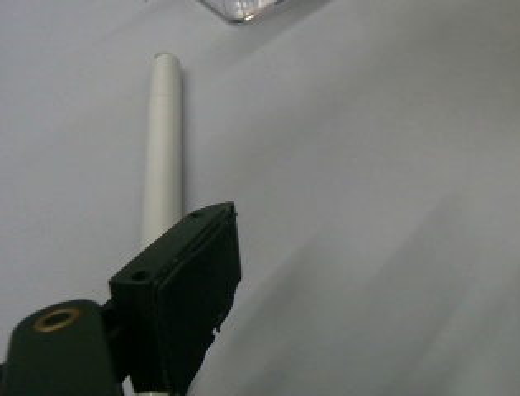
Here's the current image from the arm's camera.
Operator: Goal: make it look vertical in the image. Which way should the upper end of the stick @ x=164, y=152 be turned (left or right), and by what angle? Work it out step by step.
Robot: Ends: upper x=169, y=53; lower x=160, y=246
Result: Turn it left by 3°
